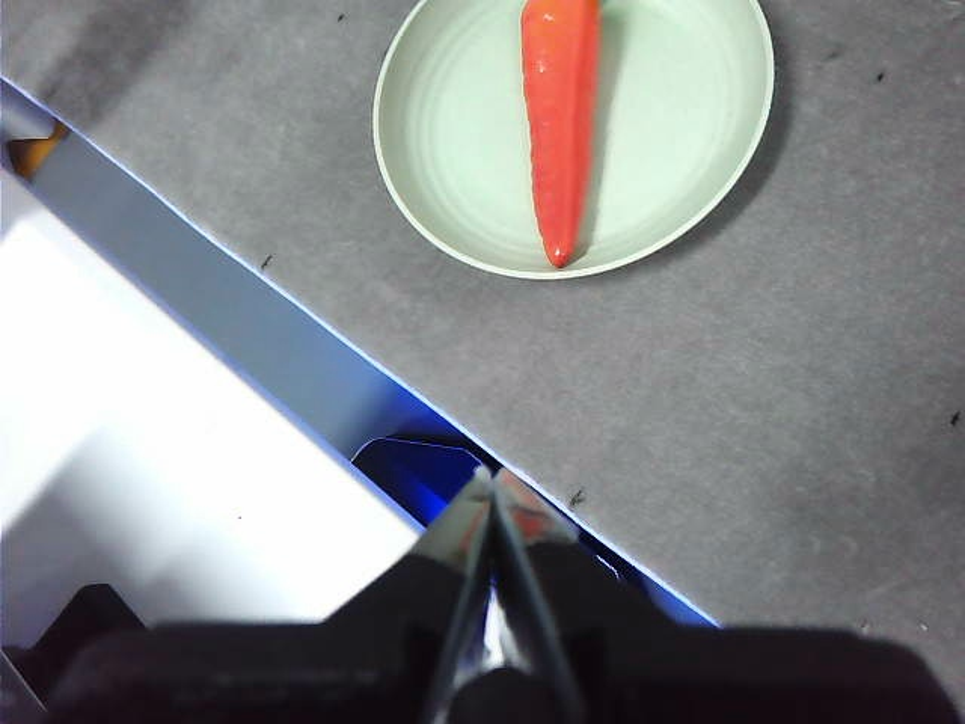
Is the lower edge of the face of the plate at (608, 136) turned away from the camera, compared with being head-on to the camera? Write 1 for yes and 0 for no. 0
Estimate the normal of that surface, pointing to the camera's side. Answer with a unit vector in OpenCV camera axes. [-0.27, -0.23, -0.94]
